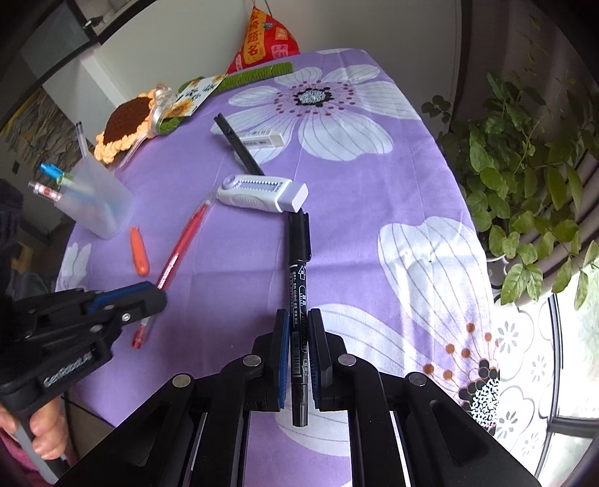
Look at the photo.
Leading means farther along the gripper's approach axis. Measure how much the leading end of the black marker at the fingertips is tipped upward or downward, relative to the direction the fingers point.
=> 50 deg up.
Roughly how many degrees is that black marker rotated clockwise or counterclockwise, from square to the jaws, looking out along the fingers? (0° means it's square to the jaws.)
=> 0 deg.
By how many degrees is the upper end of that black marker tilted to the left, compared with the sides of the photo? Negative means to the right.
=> 0
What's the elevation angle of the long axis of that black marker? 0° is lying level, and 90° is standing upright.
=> 1 deg.
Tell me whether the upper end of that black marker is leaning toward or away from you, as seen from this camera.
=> Away.
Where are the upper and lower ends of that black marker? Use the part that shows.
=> column 298, row 209 and column 299, row 426
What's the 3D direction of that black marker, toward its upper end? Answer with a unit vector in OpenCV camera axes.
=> x=-0.01, y=-0.88, z=0.47
